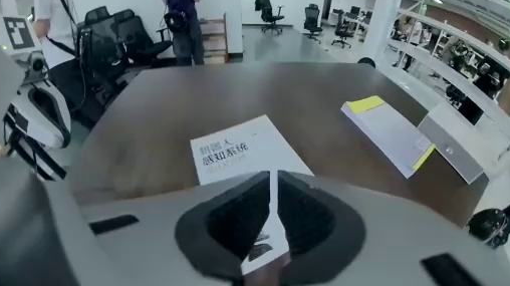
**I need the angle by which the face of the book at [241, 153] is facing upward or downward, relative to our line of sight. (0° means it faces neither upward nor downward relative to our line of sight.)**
34° up

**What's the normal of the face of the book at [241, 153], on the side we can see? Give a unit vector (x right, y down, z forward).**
(-0.02, -0.60, -0.80)

